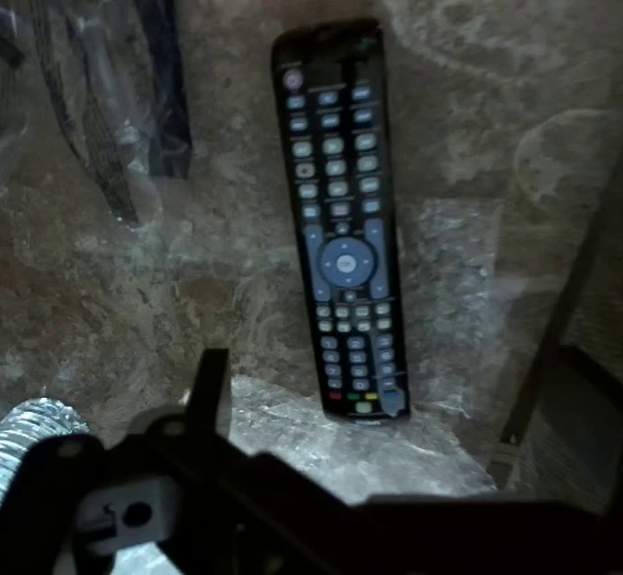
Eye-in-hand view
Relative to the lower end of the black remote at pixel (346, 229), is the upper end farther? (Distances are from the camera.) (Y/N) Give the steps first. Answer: Ends: upper (319, 25); lower (372, 420)
Axis, lower to upper (right, down, forward): (-0.15, -0.90, -0.41)
Result: N
